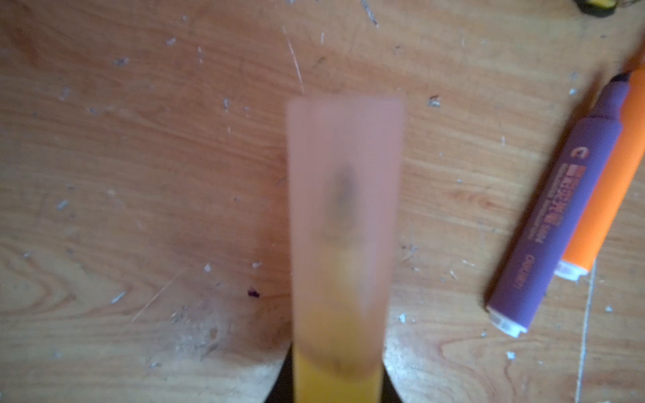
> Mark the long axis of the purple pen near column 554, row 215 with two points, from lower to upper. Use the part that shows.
column 505, row 333 and column 611, row 75
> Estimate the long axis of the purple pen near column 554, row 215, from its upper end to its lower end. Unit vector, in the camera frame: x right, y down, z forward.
x=-0.43, y=0.90, z=0.00
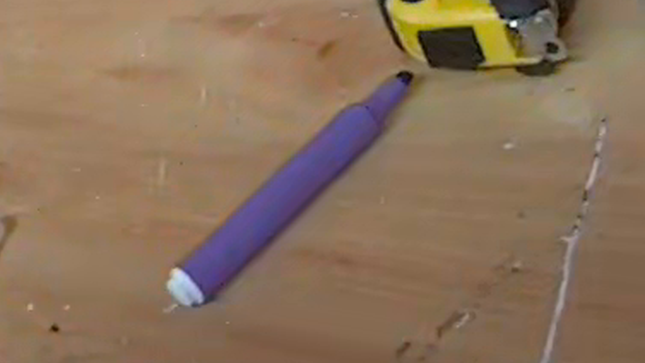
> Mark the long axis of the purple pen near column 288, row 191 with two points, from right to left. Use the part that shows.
column 412, row 73 and column 173, row 300
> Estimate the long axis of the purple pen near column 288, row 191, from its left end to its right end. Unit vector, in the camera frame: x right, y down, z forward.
x=0.65, y=-0.64, z=0.41
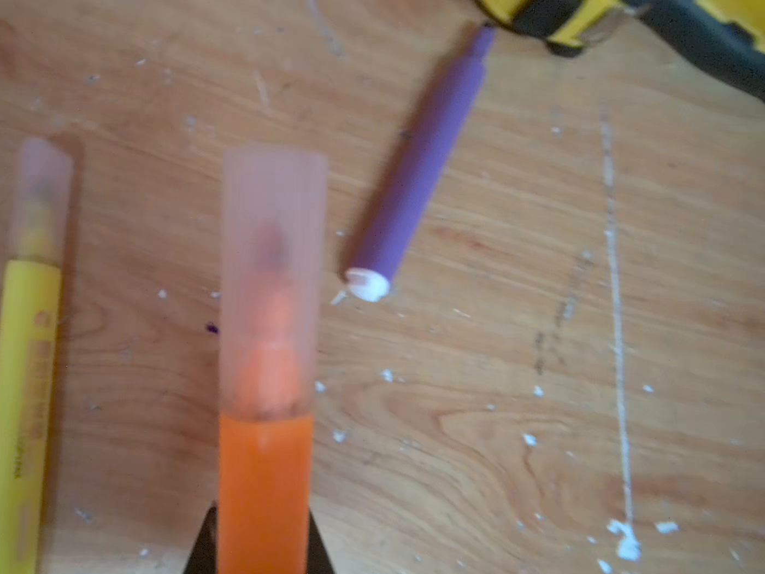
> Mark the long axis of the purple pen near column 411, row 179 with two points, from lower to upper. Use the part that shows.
column 356, row 296 and column 484, row 25
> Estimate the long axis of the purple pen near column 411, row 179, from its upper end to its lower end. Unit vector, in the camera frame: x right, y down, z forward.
x=-0.38, y=0.83, z=-0.41
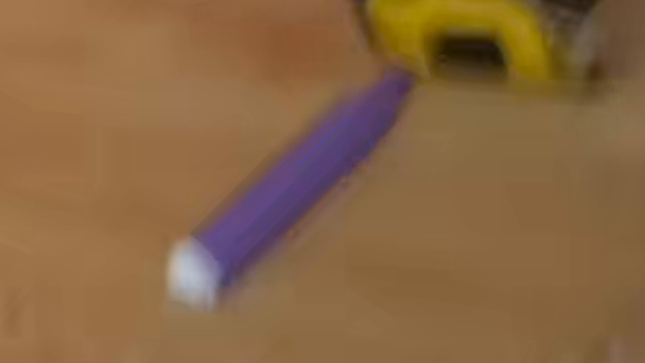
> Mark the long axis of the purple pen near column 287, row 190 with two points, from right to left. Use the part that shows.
column 409, row 75 and column 171, row 298
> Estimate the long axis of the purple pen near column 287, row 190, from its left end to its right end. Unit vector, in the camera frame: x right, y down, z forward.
x=0.53, y=-0.59, z=0.61
